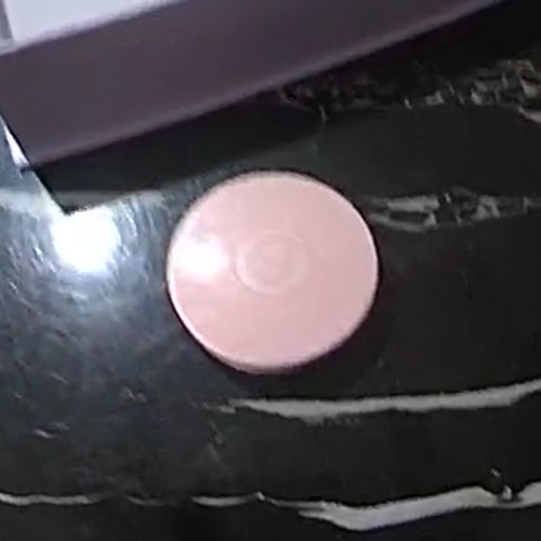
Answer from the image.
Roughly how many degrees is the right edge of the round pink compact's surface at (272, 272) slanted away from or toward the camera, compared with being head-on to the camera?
1 degree toward

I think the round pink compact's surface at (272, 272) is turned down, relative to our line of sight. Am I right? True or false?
false

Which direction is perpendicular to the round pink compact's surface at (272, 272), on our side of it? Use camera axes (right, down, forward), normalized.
x=-0.02, y=-0.23, z=-0.97

